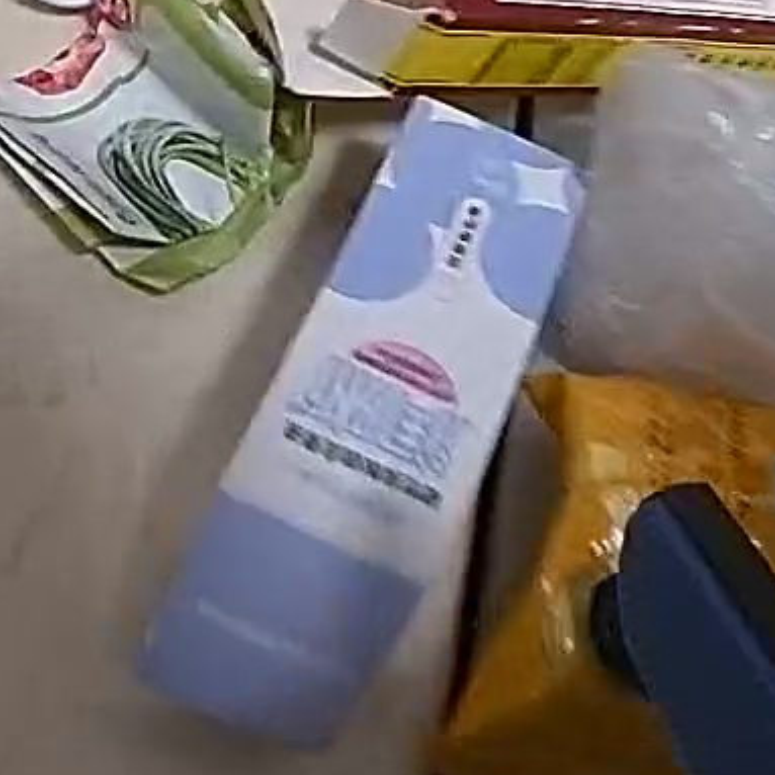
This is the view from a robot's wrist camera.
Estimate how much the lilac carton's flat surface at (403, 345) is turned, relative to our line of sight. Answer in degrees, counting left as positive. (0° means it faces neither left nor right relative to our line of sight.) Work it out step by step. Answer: Normal (right, down, forward): (0.23, -0.40, -0.89)
Result: -15
